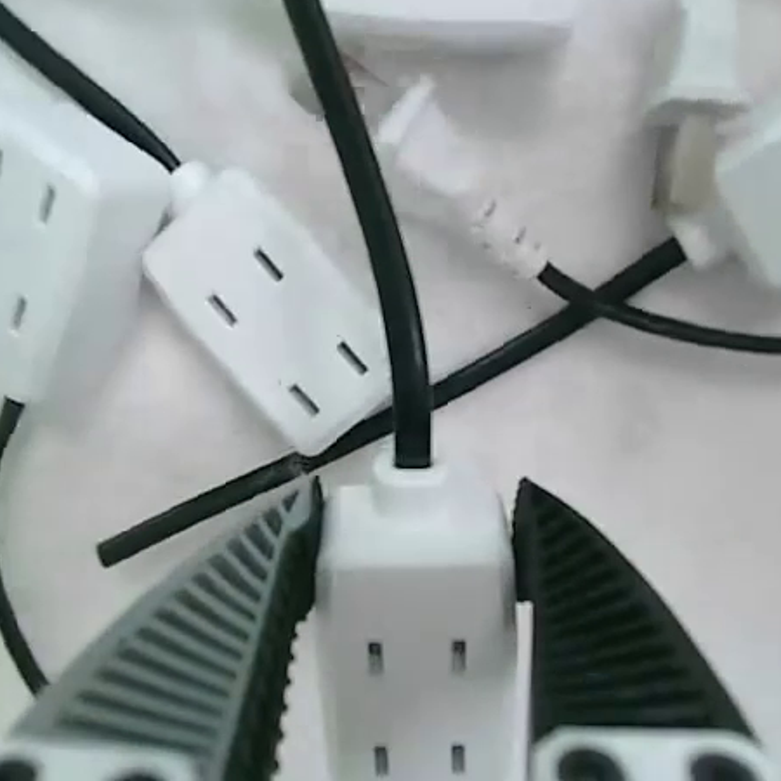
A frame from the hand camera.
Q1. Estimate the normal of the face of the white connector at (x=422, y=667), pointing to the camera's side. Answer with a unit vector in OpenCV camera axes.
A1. (-0.06, 0.32, -0.95)

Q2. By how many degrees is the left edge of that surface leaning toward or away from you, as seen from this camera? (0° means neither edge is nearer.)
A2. 2 deg away from me

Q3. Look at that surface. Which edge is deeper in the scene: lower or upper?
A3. the lower edge

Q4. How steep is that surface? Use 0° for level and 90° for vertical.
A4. 4 deg

